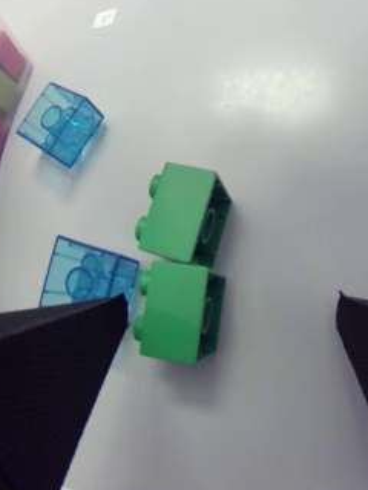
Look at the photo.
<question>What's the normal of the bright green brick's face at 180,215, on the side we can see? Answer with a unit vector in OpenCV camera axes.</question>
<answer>(-0.27, -0.16, -0.95)</answer>
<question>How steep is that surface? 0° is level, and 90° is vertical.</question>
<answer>1 degree.</answer>
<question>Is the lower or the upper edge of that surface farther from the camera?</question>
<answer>The upper edge.</answer>
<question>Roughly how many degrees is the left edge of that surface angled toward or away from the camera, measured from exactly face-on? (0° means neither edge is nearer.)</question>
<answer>Away from the camera by 16 degrees.</answer>
